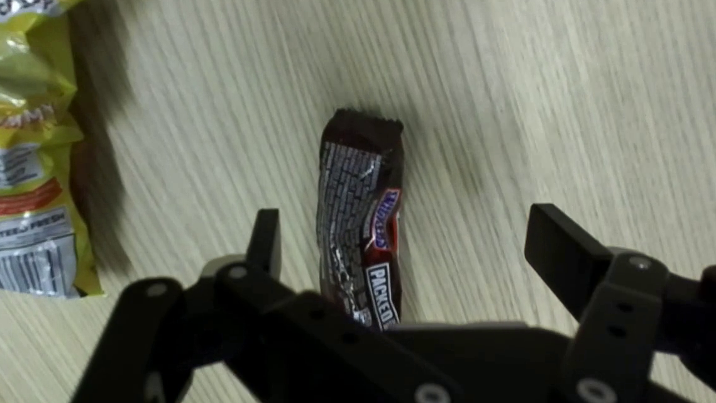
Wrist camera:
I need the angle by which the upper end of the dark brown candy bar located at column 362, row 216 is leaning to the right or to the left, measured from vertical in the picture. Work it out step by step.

Ends: upper column 363, row 109; lower column 360, row 329
Result: 1° to the right

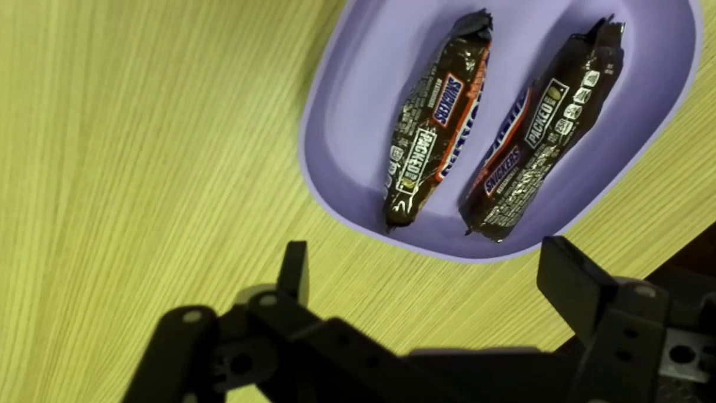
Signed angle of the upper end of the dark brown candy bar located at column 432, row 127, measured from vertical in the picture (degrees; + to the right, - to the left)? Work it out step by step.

Ends: upper column 483, row 9; lower column 388, row 231
Result: 23

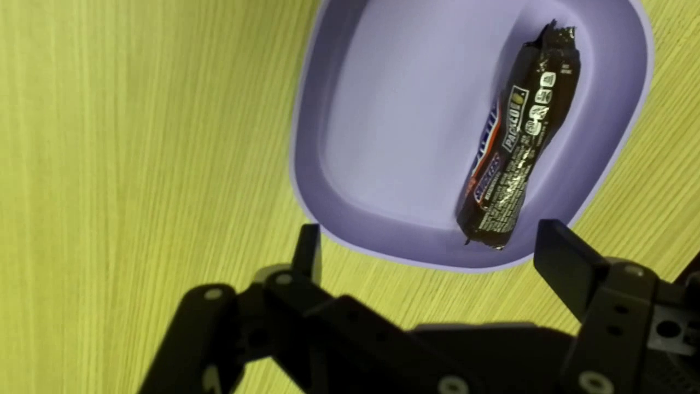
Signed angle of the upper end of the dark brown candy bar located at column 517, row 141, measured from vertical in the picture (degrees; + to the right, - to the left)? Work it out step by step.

Ends: upper column 569, row 24; lower column 471, row 243
Result: 24

